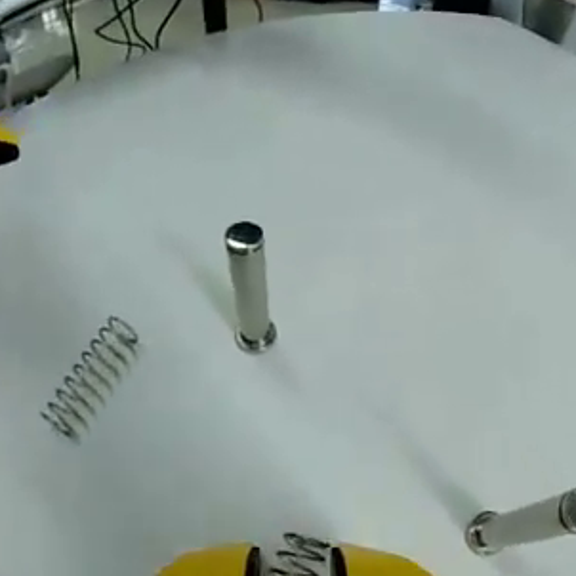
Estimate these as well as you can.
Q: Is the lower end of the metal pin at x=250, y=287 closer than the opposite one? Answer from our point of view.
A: no
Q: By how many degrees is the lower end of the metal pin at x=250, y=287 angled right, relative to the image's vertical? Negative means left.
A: 7
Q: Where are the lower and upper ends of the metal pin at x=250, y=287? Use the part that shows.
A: x=258, y=352 and x=242, y=222
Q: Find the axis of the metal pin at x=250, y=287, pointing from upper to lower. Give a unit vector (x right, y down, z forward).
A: [0.00, 0.62, 0.78]
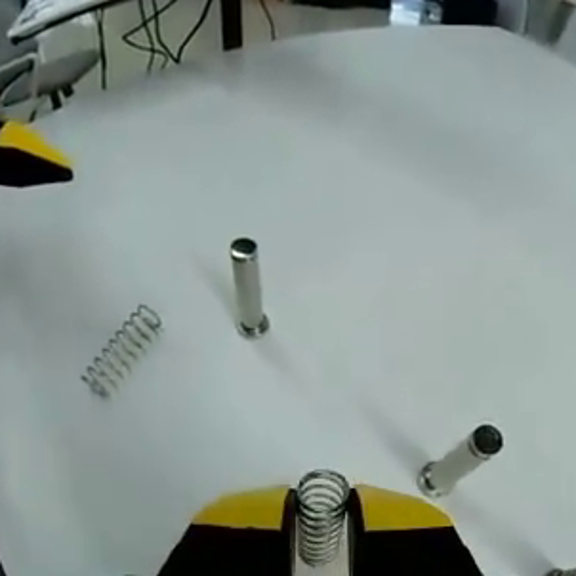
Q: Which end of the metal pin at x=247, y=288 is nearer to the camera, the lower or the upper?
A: upper
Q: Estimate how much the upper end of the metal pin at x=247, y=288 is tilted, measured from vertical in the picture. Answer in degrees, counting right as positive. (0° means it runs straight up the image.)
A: -6
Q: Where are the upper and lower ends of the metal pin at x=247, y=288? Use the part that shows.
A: x=242, y=238 and x=253, y=337
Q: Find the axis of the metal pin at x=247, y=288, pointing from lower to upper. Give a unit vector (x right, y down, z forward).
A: [0.01, -0.63, -0.77]
